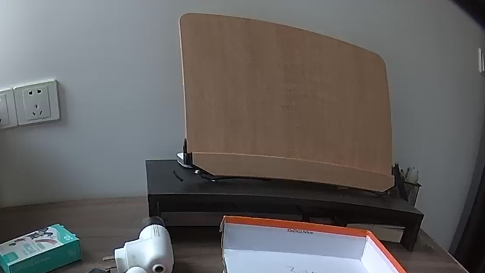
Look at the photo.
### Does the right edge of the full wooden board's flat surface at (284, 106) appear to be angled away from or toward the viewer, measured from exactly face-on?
Away.

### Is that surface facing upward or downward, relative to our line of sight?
Up.

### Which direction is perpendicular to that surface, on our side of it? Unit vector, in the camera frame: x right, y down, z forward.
x=0.28, y=-0.10, z=-0.95

